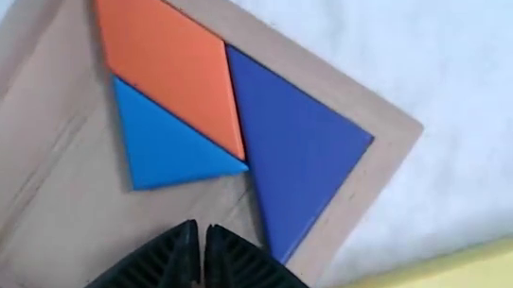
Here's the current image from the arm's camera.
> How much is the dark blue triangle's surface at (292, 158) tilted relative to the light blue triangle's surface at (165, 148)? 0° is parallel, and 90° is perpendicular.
1°.
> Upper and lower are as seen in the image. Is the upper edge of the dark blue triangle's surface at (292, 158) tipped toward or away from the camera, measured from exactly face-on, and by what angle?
0°.
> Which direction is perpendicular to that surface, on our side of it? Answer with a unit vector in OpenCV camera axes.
(-0.02, -0.03, -1.00)
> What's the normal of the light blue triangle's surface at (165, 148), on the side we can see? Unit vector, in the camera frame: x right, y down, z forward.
(-0.04, -0.02, -1.00)
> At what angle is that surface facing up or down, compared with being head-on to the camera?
0°.
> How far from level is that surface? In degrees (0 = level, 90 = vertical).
1°.
